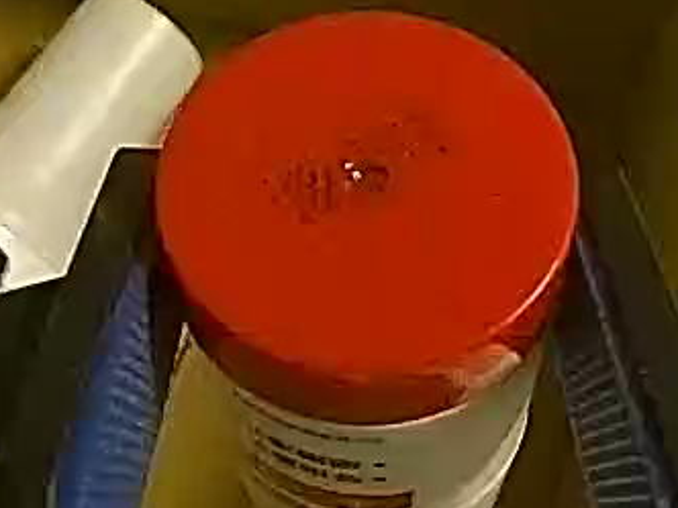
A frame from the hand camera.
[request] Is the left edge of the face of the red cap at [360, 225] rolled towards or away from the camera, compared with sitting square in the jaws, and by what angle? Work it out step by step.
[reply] Normal (right, down, forward): x=-0.05, y=-0.41, z=-0.91
Line between the fingertips: x=1.00, y=0.01, z=-0.02
Result: away by 2 degrees
